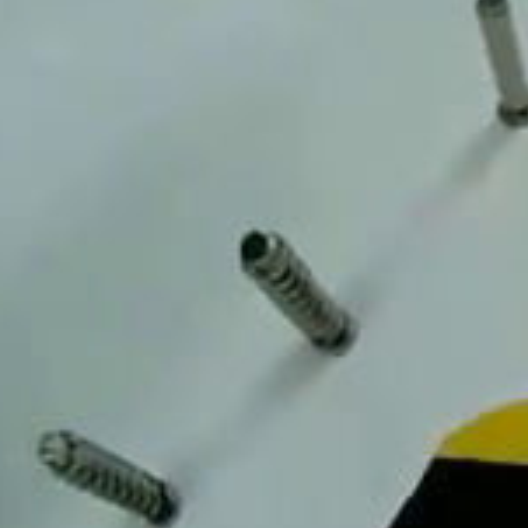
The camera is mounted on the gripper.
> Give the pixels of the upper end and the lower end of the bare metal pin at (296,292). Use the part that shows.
(247,235) and (347,348)
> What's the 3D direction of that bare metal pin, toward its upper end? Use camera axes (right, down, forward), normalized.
[-0.46, -0.52, -0.72]
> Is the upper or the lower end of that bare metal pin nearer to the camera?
Upper.
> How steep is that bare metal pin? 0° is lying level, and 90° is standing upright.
88°.
